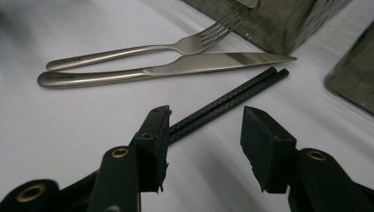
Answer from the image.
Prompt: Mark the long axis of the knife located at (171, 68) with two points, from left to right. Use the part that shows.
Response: (39, 86) and (295, 53)

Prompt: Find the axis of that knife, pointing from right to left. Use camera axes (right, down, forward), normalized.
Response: x=-0.99, y=0.11, z=0.10

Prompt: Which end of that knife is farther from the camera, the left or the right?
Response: Left

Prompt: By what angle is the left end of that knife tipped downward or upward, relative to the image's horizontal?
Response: Down by 7°

